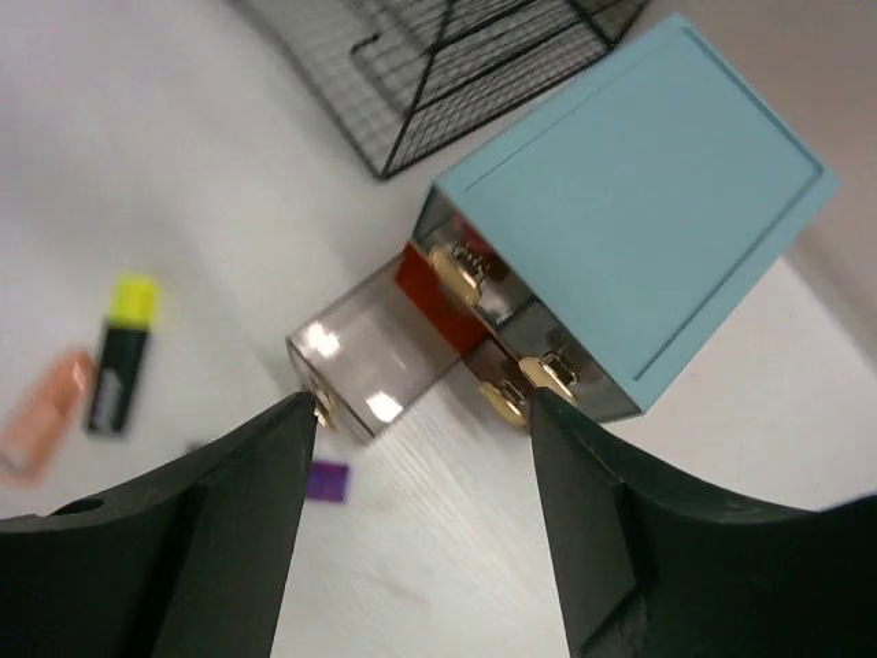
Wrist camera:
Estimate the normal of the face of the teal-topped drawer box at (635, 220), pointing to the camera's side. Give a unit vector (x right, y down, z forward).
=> x=0.23, y=-0.27, z=-0.93
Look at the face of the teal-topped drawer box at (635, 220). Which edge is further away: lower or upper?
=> the upper edge
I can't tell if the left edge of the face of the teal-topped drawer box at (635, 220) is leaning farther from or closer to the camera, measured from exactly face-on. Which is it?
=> closer to the camera
